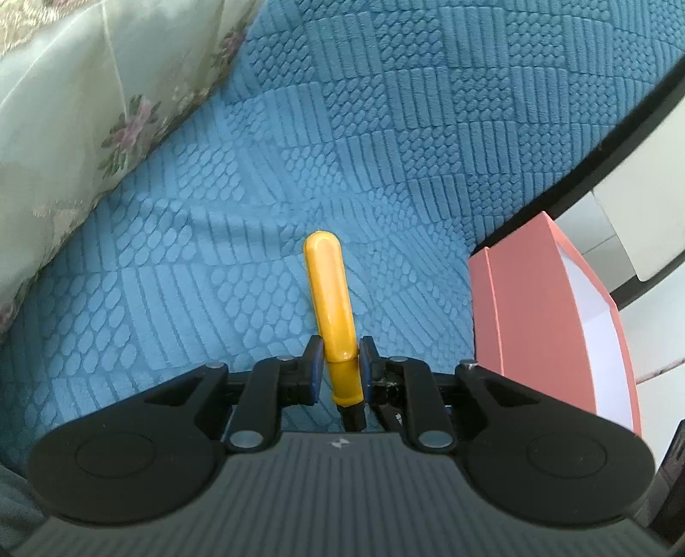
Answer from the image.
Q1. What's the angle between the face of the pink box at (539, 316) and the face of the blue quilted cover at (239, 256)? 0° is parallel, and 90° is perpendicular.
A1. 90°

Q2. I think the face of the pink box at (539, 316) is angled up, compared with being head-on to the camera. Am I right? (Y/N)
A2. Y

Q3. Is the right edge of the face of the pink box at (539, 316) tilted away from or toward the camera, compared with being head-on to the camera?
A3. Toward the camera

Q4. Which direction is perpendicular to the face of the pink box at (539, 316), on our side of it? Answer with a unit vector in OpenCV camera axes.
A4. x=-0.83, y=-0.42, z=-0.35

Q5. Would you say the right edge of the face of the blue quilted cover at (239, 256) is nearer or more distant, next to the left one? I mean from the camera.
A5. More distant

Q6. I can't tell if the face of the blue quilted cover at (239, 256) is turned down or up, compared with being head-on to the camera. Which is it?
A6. Up

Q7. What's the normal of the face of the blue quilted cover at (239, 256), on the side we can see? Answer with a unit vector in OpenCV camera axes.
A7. x=0.53, y=-0.44, z=-0.72

